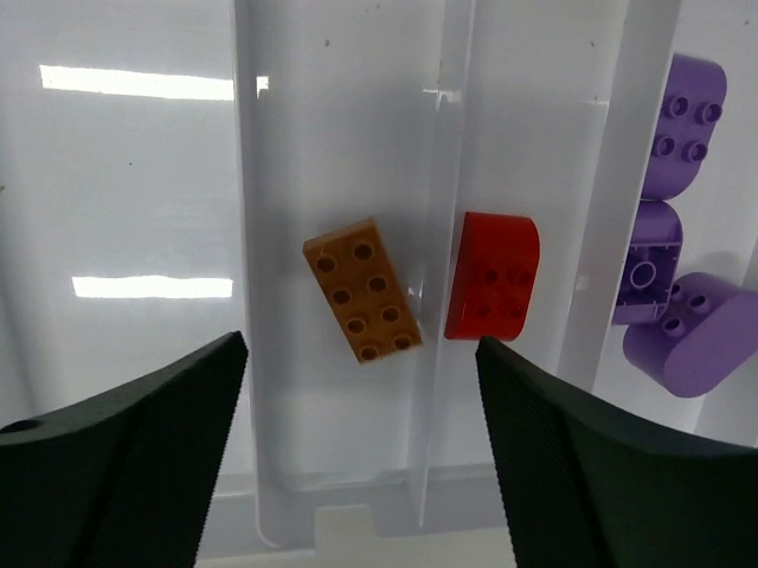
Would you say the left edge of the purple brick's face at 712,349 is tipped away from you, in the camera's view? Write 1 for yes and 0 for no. 0
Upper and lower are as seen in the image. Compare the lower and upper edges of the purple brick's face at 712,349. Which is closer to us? Upper.
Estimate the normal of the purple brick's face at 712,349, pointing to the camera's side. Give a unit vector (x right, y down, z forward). [0.13, 0.34, -0.93]
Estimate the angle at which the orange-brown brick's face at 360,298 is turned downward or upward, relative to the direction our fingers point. Up by 30 degrees.
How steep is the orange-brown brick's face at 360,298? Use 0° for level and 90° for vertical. 0 degrees.
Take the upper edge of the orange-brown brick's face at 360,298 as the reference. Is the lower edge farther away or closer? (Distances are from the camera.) Farther away.
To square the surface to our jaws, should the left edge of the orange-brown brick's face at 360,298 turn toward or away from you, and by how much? Turn it away from me by 8 degrees.
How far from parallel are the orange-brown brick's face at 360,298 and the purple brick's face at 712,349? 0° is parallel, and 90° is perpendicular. 1 degree.
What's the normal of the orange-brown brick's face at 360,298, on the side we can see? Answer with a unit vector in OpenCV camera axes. [0.14, 0.33, -0.93]
